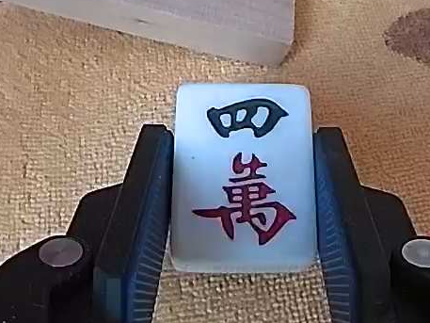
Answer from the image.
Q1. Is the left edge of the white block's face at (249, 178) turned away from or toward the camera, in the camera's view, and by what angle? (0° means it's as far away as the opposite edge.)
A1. Toward by 6°.

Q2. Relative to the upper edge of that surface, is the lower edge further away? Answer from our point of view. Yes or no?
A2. No.

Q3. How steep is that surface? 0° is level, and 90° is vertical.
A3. 8°.

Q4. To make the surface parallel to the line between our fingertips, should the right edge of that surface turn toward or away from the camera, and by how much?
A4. Turn it toward the camera by 3°.

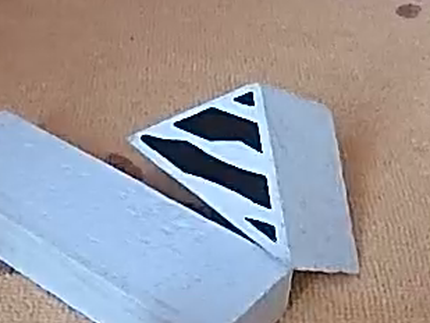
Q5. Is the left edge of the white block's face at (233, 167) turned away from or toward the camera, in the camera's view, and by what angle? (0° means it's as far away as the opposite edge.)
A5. Away by 37°.

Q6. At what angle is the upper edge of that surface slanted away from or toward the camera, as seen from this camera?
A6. Away by 11°.

